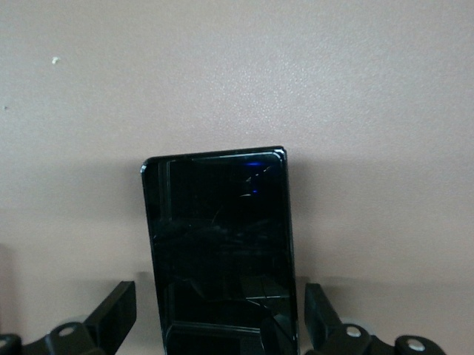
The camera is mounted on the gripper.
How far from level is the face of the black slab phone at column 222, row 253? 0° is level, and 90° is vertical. 1°
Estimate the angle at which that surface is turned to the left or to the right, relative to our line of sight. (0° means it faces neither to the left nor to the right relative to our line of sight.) 7° to the left
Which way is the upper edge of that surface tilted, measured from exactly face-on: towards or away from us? towards us
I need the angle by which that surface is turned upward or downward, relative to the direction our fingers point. 2° downward
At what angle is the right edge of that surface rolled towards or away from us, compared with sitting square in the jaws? 4° towards us
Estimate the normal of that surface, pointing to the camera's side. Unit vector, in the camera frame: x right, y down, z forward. [-0.07, 0.11, -0.99]
